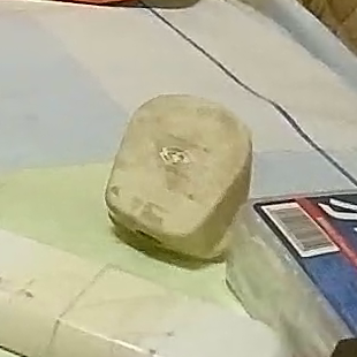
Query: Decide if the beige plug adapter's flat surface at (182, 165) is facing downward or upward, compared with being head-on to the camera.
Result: Upward
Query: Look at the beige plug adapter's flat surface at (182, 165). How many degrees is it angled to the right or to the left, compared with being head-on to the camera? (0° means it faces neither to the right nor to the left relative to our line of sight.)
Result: To the left by 10°
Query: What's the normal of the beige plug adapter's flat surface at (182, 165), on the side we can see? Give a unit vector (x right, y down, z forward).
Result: x=-0.16, y=-0.37, z=-0.91
